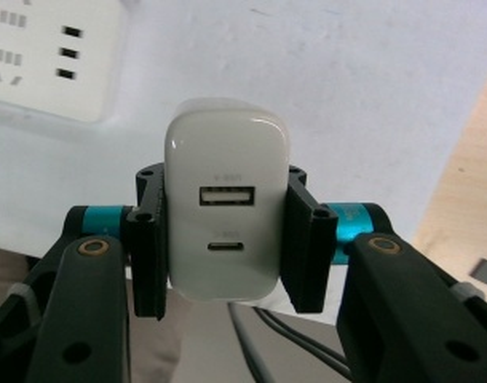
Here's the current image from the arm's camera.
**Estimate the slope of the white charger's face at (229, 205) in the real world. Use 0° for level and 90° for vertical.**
2 degrees

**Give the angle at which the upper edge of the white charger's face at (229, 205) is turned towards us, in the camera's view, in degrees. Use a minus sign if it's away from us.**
18

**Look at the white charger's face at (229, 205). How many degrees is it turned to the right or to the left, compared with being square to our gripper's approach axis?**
0 degrees

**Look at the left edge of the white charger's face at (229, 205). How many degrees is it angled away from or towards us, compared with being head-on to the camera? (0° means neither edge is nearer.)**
Towards by 8 degrees

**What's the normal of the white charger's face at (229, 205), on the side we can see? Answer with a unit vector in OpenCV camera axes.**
[0.17, 0.27, -0.95]

